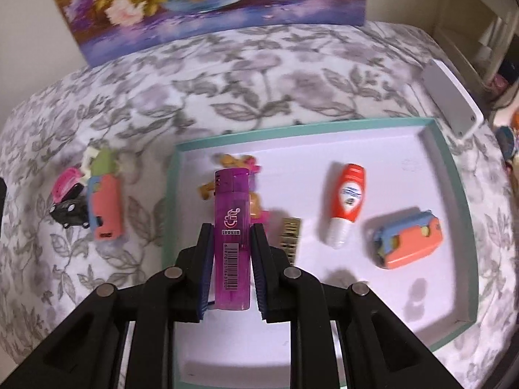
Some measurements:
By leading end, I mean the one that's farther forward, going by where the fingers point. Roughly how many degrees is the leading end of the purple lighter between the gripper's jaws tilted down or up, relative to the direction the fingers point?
up by 57°
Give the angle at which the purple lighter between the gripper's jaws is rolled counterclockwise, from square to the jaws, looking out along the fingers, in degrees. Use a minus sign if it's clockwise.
2
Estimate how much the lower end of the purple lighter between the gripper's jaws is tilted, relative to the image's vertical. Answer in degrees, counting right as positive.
1
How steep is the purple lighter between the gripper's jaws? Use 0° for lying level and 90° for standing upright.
8°
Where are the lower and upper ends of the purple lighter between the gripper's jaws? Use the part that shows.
(x=234, y=310) and (x=230, y=167)
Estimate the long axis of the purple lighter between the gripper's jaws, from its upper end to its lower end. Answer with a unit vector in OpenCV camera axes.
[0.06, 0.98, -0.20]
